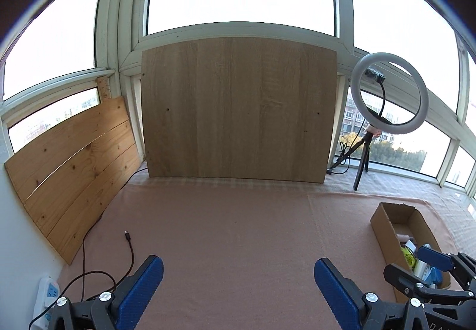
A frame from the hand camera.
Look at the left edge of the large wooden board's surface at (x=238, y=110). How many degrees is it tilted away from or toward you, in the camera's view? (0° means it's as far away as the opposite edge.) Away by 3°.
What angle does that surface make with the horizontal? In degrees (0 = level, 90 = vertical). 79°.
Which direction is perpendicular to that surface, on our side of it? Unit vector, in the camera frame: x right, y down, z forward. x=-0.05, y=0.30, z=-0.95
